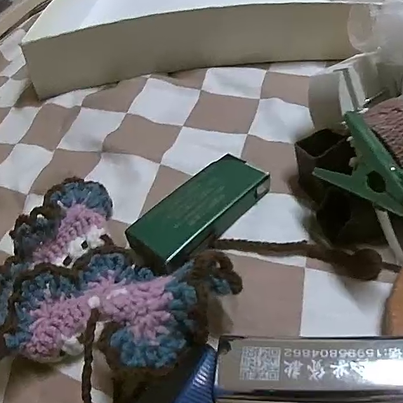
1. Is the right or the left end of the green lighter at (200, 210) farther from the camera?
Right
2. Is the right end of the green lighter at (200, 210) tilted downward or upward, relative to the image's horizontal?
Up
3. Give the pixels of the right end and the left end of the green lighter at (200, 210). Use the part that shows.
(262, 163) and (140, 259)
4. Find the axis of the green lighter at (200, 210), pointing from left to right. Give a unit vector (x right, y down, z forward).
(0.71, -0.53, 0.46)
